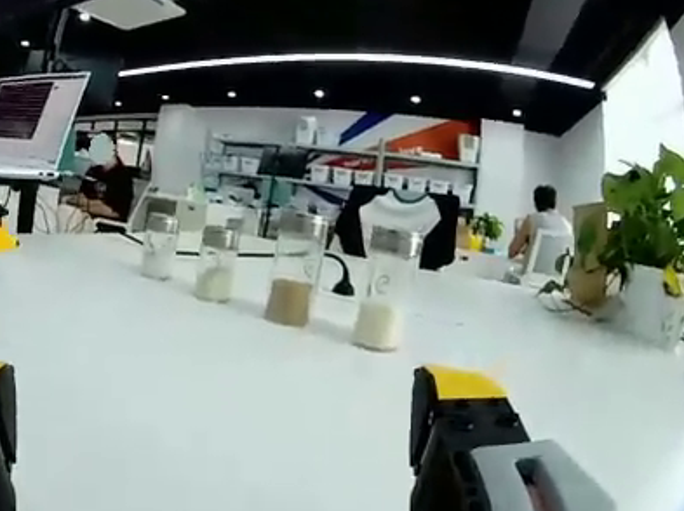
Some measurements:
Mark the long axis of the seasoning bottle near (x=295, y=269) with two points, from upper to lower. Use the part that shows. (x=306, y=213) and (x=283, y=324)
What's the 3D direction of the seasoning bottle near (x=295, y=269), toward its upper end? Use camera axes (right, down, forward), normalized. (0.19, -0.98, -0.08)
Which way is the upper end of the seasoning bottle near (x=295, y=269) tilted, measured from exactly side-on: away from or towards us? Towards.
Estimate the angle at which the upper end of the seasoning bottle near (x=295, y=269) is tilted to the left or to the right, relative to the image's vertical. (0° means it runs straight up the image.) Right by 12°.
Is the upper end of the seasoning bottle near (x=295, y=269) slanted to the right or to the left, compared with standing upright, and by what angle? Right by 1°.
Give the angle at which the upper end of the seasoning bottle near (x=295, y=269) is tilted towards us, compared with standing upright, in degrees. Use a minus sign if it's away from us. -2
